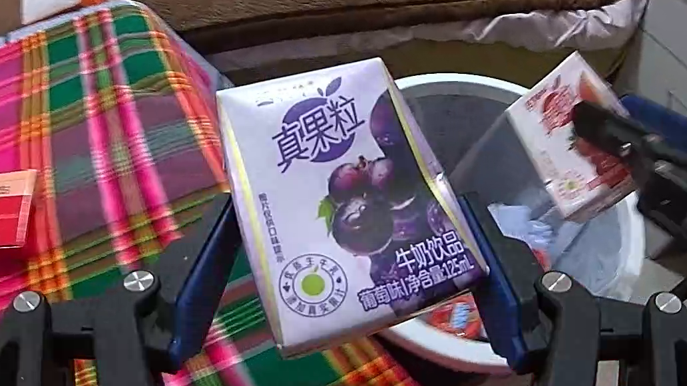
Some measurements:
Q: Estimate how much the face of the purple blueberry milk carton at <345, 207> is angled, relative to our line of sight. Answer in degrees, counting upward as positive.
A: 18
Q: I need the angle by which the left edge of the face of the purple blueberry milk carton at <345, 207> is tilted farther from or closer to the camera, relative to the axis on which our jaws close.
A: 2° closer
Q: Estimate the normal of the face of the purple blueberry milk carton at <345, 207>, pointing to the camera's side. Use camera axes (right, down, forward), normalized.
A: x=0.05, y=-0.33, z=-0.94
